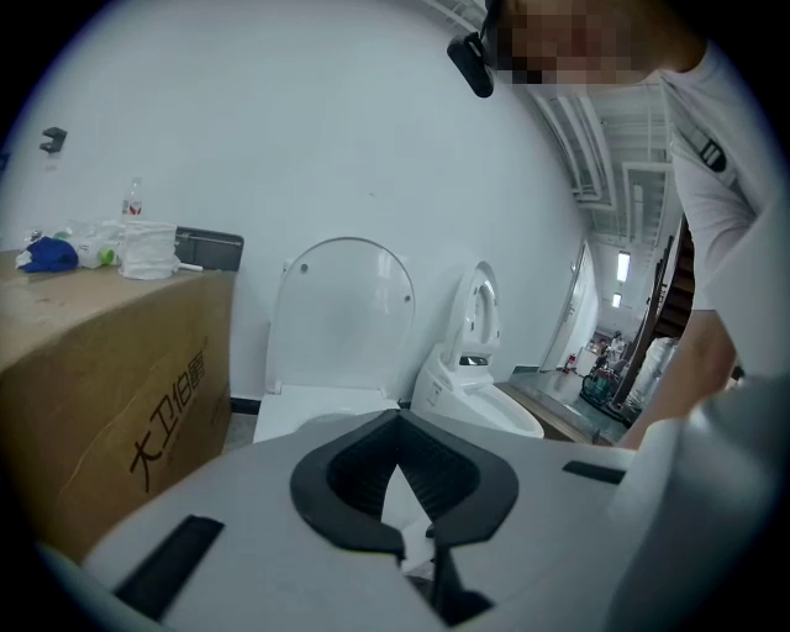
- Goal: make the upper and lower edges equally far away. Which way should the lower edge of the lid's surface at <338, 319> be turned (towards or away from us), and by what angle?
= Turn it 14 degrees towards us
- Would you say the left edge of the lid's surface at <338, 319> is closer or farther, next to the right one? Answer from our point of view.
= Closer
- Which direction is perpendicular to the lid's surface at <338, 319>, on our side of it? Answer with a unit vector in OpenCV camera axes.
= x=0.47, y=0.23, z=-0.86
